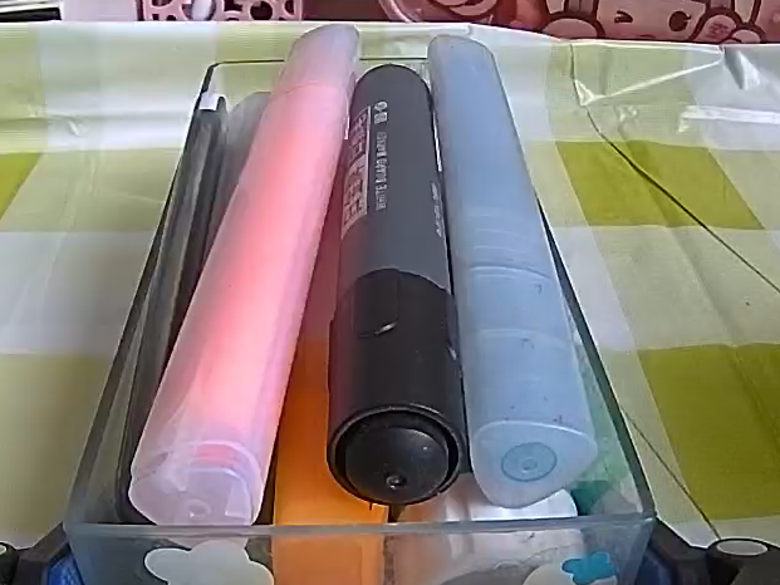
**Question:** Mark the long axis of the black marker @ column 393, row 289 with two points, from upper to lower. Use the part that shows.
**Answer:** column 388, row 64 and column 396, row 514

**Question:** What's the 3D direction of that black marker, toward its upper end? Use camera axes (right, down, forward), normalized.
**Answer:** (-0.01, -0.55, 0.83)

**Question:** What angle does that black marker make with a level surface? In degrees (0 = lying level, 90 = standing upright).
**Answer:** 1 degree.

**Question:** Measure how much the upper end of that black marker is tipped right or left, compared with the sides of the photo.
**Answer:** 1 degree left.

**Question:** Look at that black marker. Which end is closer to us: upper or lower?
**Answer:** The lower end.

